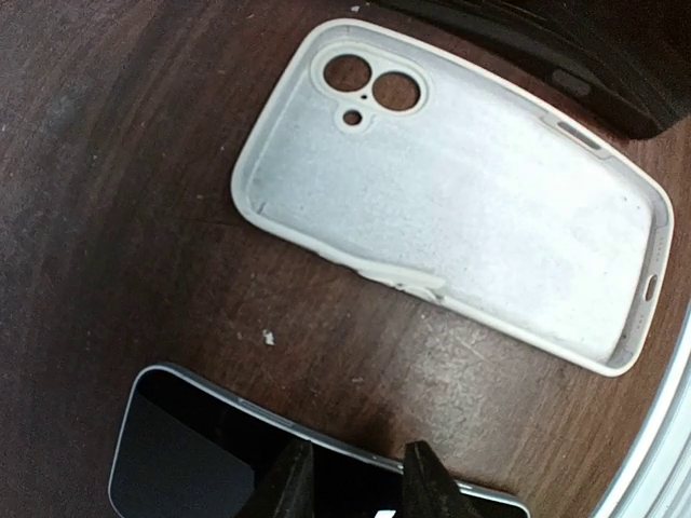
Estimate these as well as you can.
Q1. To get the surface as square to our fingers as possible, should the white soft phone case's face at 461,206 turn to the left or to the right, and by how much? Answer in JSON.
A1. {"turn": "left", "degrees": 5}

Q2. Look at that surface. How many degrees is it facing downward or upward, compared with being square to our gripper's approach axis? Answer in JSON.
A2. {"direction": "up", "degrees": 27}

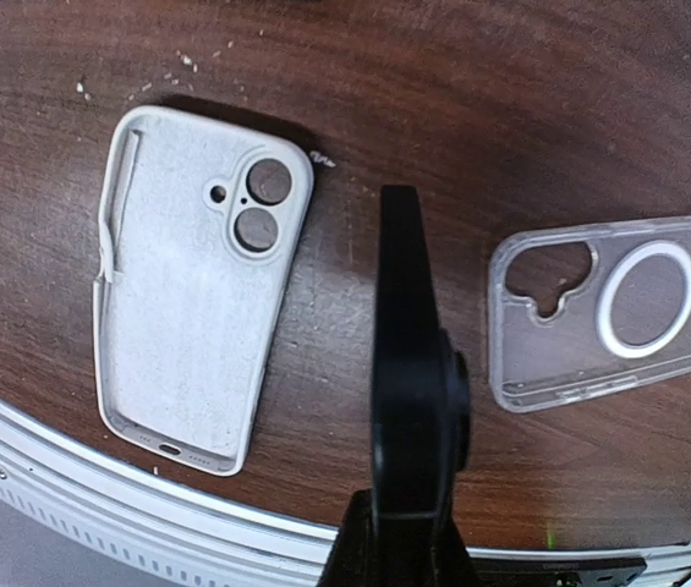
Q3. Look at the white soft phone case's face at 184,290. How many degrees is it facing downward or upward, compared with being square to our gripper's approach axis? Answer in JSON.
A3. {"direction": "up", "degrees": 2}

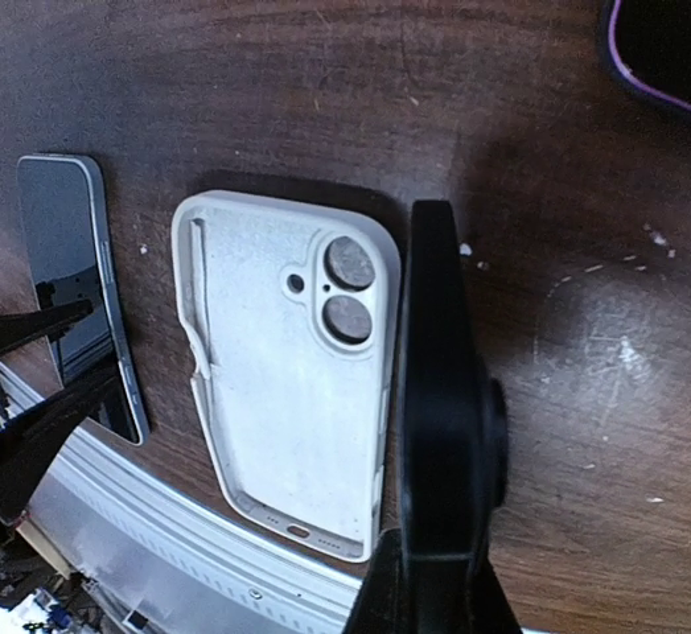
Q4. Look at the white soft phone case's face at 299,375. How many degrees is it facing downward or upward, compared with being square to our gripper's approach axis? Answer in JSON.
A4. {"direction": "down", "degrees": 3}

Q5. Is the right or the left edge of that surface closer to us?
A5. right

